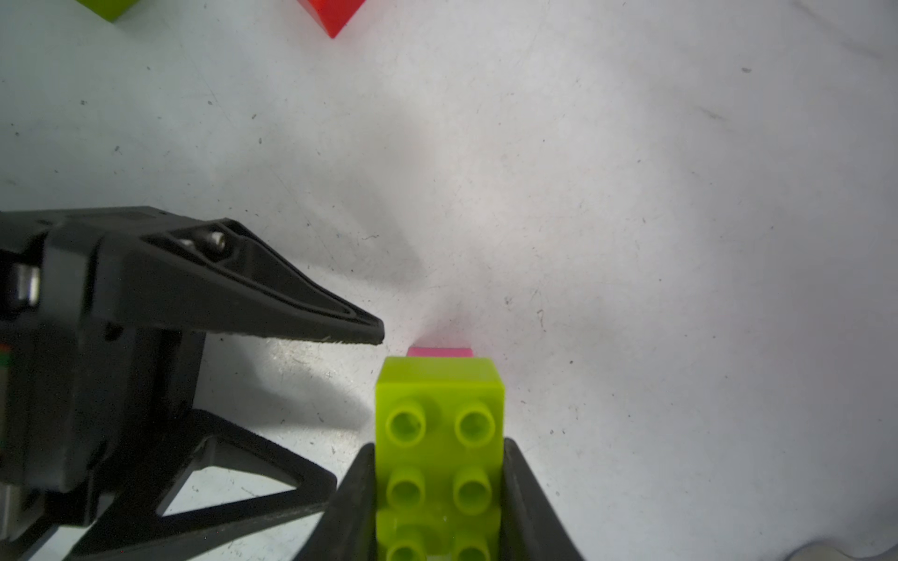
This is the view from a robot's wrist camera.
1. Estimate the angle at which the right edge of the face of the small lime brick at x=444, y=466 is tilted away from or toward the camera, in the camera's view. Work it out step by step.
Normal (right, down, forward): x=0.06, y=0.05, z=-1.00
Result: Away by 3 deg
